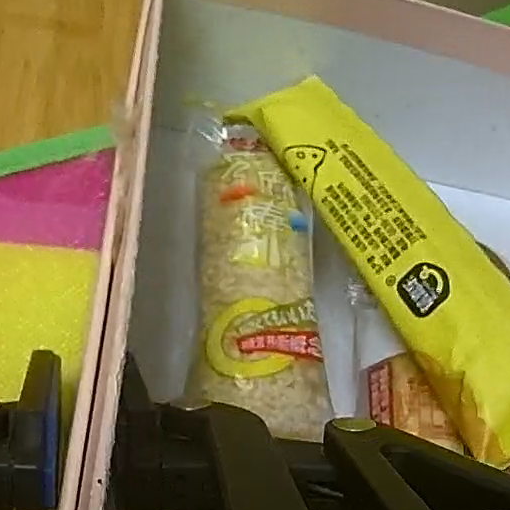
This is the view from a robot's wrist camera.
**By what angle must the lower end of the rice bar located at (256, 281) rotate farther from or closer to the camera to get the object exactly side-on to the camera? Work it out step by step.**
Ends: lower (272, 445); upper (234, 117)
Axis, upper to lower (right, down, forward): [0.09, 0.74, -0.66]
Result: Turn it 42 degrees farther from the camera

